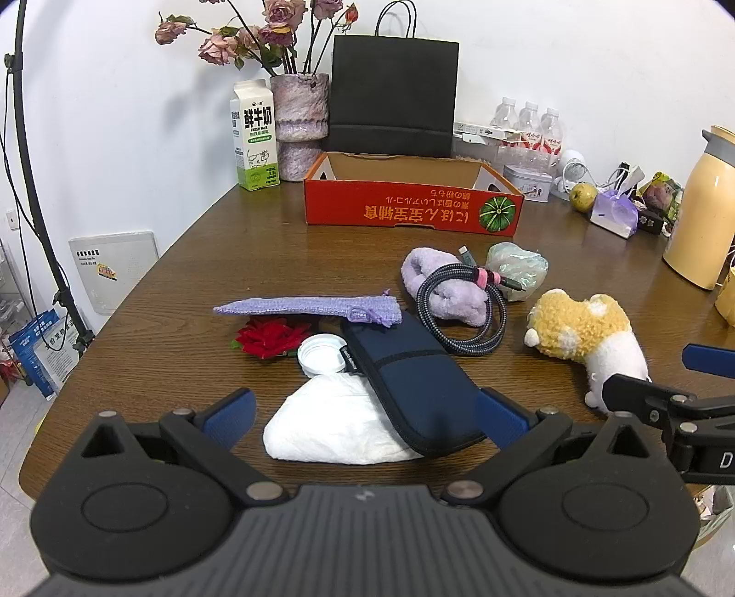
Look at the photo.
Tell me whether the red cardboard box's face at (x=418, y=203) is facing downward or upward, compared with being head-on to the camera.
down
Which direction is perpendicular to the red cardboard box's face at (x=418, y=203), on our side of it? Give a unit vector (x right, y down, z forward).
[-0.02, 0.60, -0.80]
